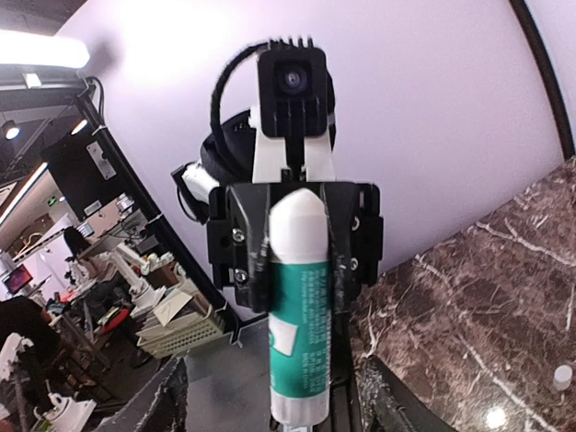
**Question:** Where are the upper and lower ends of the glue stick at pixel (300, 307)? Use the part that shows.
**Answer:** (298, 189) and (300, 426)

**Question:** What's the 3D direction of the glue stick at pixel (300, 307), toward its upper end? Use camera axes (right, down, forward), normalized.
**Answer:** [-0.02, -1.00, 0.00]

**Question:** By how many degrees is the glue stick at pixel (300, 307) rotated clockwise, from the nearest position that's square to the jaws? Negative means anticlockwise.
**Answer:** -1

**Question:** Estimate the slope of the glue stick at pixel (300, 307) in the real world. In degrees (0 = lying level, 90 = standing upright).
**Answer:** 56°

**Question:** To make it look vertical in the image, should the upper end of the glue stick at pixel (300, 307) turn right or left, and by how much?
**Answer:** 0°

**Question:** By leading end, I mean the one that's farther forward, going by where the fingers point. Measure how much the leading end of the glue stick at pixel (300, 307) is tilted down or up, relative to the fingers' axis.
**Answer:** 64° up

